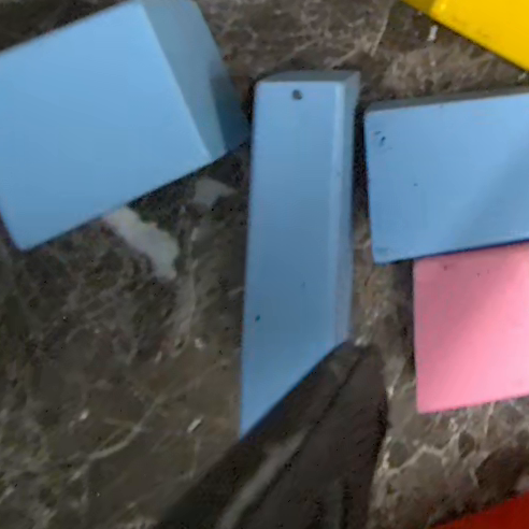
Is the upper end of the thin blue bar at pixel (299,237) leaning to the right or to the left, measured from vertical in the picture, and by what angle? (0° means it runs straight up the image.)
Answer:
3° to the right
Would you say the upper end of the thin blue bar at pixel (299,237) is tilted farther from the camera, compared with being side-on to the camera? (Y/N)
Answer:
N
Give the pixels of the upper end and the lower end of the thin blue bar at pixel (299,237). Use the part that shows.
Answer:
(308,71) and (288,425)
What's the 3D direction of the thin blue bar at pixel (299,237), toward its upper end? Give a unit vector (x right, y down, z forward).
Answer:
(-0.02, -0.96, -0.27)
